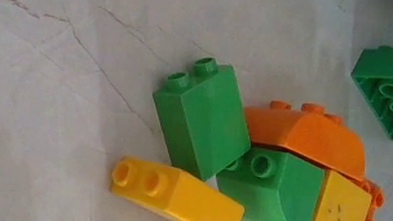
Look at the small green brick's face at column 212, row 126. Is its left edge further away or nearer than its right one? Nearer
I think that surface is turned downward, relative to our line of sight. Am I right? Yes
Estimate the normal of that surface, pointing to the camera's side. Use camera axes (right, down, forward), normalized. (0.71, 0.08, -0.70)
